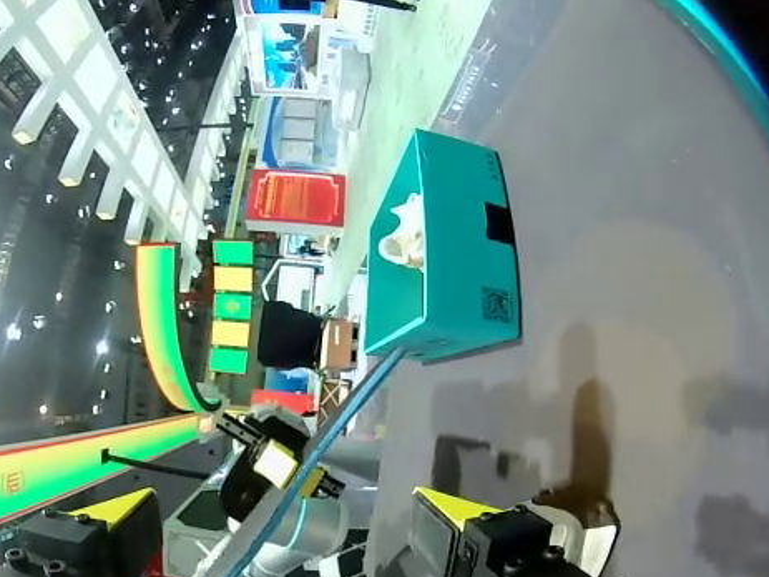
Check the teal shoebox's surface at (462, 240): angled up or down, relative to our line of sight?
up
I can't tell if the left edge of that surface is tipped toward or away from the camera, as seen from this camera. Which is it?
toward the camera
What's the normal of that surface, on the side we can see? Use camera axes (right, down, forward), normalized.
[0.26, -0.29, -0.92]
